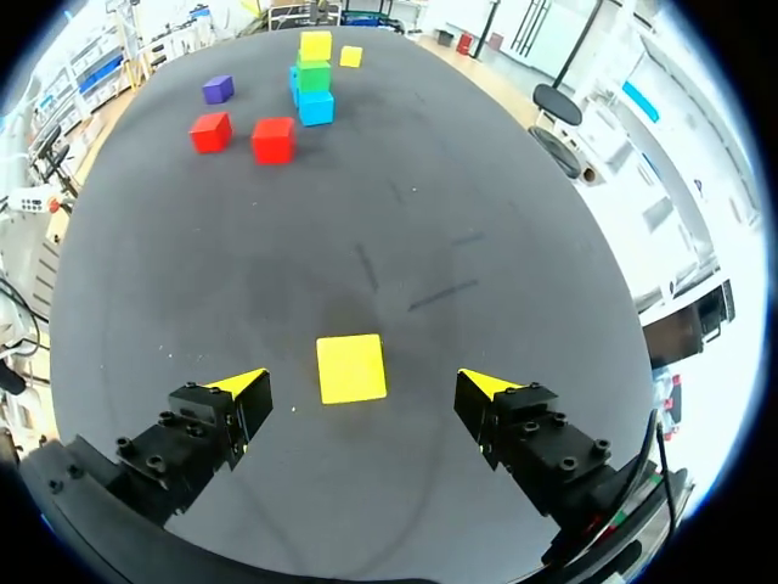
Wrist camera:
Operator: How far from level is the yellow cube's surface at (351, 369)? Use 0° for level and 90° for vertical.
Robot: 2 degrees.
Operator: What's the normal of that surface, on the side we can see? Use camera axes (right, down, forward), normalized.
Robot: (0.18, -0.33, -0.93)
